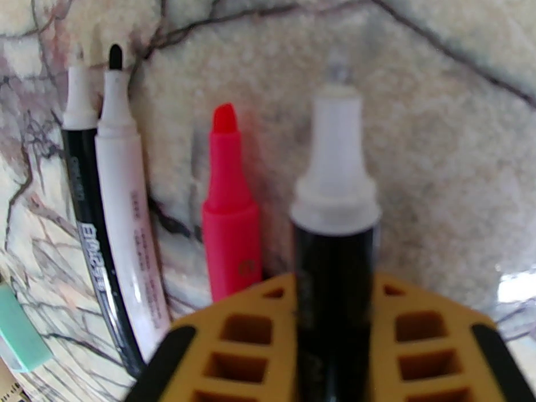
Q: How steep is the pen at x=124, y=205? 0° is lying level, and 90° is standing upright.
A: 2°
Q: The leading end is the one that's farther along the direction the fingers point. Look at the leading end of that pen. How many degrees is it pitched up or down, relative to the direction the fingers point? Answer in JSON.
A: {"direction": "up", "degrees": 65}
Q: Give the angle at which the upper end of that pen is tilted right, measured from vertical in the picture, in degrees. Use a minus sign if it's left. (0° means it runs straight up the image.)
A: -9
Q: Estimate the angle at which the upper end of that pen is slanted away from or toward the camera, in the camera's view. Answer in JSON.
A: {"direction": "toward", "degrees": 19}
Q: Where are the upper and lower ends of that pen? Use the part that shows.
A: x=113, y=44 and x=163, y=359
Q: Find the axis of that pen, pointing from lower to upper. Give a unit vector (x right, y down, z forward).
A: [-0.05, -0.95, -0.29]
